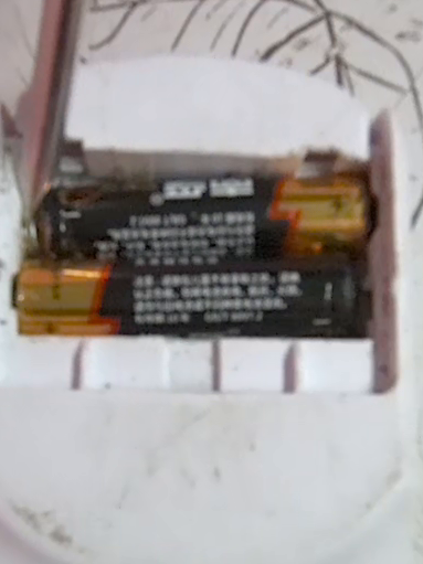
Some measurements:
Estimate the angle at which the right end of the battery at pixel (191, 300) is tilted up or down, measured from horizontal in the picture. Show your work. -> Ends: right (367, 298); left (14, 303)
Result: Up by 1°
